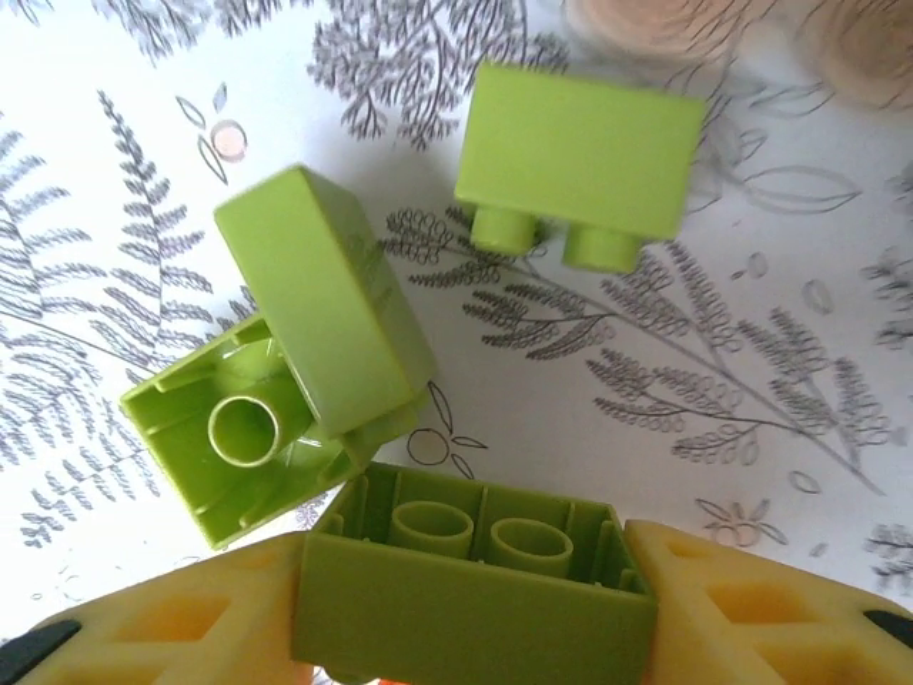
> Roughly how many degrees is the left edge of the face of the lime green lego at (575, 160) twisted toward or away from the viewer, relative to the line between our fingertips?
Away by 4 deg.
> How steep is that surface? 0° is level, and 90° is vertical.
1 deg.
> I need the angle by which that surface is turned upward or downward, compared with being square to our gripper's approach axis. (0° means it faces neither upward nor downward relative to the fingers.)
Up by 18 deg.
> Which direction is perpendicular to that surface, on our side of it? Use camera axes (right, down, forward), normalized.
(-0.08, 0.12, -0.99)
